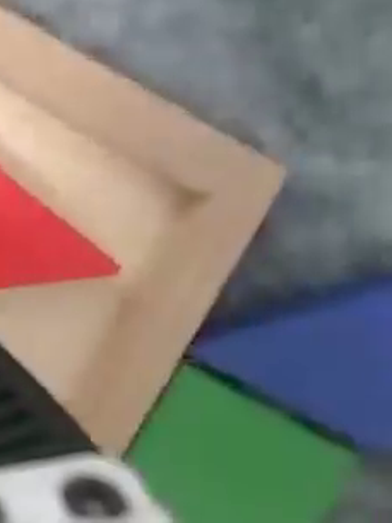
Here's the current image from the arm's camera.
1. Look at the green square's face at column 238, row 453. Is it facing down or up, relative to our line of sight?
down
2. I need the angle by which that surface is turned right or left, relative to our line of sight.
26 degrees right
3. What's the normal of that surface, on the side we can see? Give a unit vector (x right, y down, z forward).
[0.38, 0.27, -0.89]
